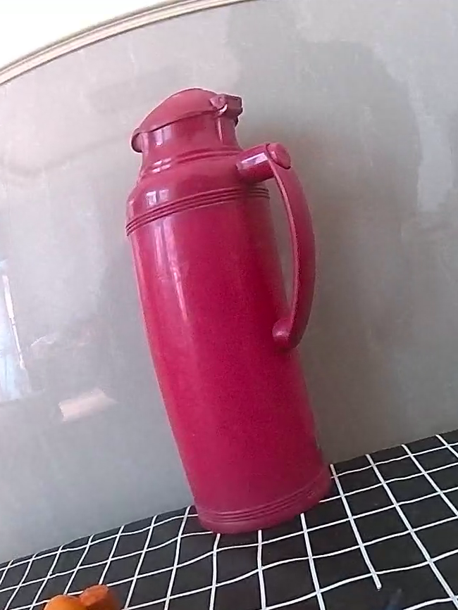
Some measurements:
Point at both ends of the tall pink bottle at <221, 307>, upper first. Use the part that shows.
<203, 86> and <267, 527>

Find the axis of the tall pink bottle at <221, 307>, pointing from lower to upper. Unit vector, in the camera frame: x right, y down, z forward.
x=-0.18, y=-0.98, z=0.02

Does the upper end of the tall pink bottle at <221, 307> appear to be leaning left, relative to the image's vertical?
Yes.

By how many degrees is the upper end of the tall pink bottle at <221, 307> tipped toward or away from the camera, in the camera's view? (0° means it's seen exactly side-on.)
Away from the camera by 1°.

